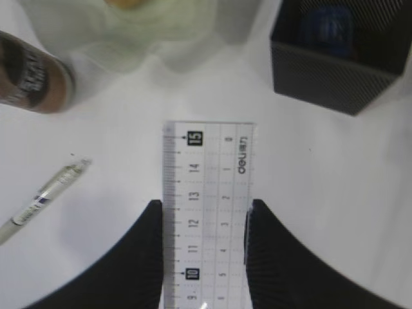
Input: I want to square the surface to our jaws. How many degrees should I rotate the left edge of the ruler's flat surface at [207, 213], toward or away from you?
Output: Turn it 3° toward me
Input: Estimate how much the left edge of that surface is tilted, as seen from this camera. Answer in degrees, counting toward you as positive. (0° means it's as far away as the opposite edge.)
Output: -1
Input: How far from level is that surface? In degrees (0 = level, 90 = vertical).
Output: 19°
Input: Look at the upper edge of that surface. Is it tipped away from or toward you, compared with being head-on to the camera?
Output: Toward
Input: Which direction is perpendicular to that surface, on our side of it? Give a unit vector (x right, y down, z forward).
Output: (-0.02, 0.20, -0.98)
